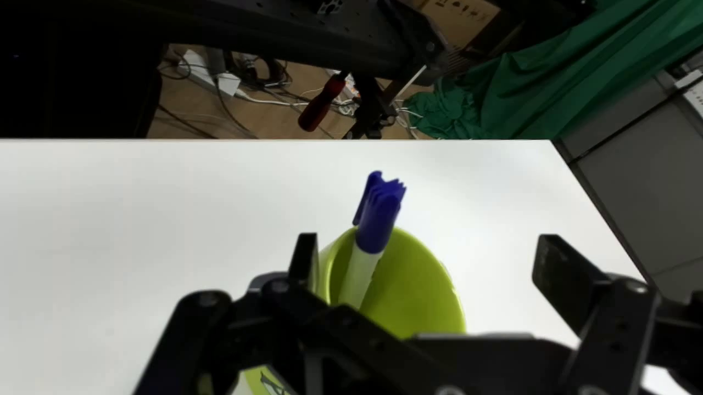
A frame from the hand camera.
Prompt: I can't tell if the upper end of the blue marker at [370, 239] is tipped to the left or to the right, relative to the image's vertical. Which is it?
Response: To the right.

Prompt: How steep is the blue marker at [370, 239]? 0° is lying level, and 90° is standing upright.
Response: 63°.

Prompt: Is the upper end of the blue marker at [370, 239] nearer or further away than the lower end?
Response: Nearer.

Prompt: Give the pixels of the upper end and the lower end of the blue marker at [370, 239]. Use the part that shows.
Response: [389, 174] and [350, 306]

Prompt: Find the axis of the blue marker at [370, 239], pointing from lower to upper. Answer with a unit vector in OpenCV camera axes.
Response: x=0.16, y=-0.73, z=-0.67

